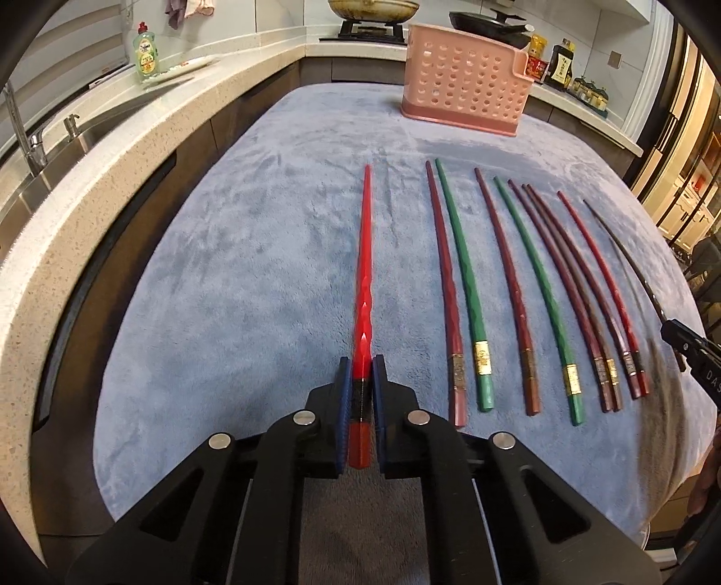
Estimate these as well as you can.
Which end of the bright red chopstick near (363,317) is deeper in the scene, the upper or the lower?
Upper

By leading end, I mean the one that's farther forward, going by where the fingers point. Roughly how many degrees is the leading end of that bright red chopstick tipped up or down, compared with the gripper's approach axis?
Up by 37 degrees

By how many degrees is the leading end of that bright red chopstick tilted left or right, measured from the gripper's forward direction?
Right by 2 degrees

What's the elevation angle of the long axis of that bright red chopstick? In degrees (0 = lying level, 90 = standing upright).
5 degrees

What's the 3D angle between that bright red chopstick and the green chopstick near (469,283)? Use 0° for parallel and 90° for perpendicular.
4 degrees

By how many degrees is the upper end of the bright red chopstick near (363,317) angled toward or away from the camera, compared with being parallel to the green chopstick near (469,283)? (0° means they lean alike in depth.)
Away by 4 degrees

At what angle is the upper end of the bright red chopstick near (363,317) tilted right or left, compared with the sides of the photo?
Right by 2 degrees

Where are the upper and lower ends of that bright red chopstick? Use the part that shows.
(367,164) and (358,468)

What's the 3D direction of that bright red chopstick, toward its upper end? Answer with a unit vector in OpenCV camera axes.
x=0.03, y=-0.79, z=0.61

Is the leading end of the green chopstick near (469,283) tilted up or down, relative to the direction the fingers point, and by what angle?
Up by 41 degrees

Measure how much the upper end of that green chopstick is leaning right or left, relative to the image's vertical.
Left by 11 degrees

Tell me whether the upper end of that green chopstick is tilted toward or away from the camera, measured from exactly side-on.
Away

